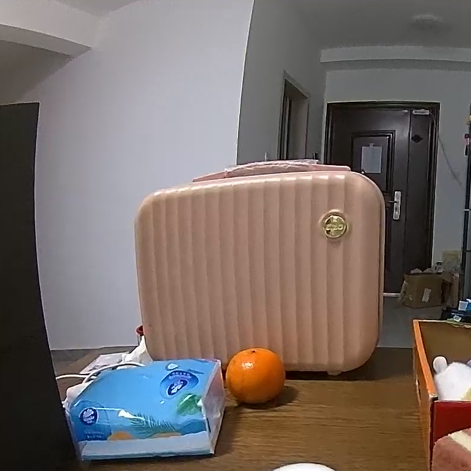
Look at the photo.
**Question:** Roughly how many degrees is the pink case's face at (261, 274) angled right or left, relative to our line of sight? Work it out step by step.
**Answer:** Normal (right, down, forward): [-0.36, 0.05, -0.93]
Result: Left by 18 degrees

